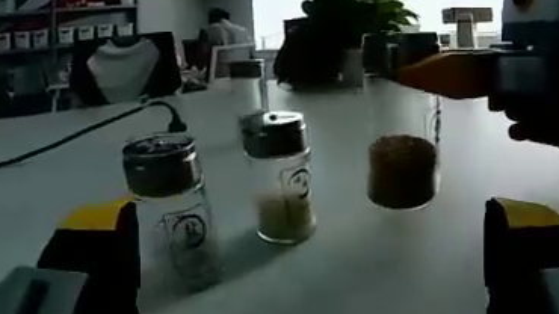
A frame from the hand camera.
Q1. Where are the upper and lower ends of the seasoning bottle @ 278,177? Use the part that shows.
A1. 270,111 and 288,243

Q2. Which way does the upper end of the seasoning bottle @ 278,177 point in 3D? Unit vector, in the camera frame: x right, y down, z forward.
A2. [-0.11, -0.96, -0.27]

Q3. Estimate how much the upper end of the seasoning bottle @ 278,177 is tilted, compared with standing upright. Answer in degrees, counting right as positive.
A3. -1

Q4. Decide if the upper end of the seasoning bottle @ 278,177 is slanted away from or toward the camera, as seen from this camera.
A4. Toward.

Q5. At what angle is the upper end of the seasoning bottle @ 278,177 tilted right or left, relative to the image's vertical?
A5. 8 degrees left.

